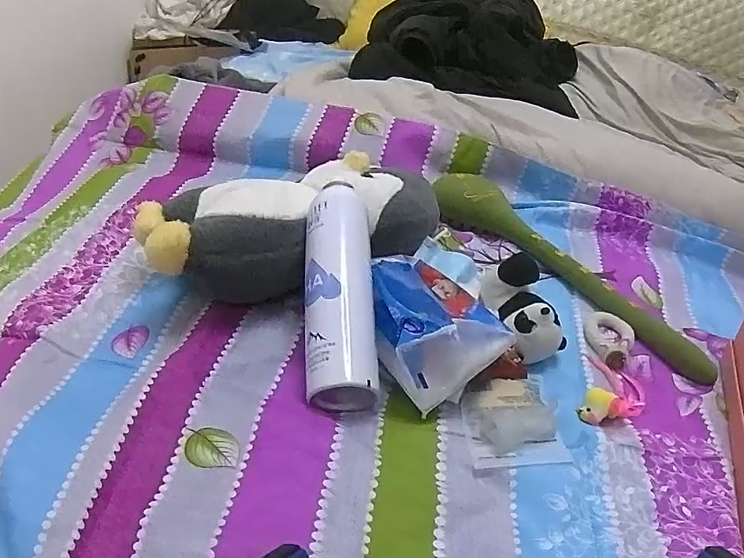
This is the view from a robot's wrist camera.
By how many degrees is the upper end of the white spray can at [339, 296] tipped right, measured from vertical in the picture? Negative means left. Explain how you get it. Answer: Ends: upper [338, 182]; lower [344, 411]
Result: -1
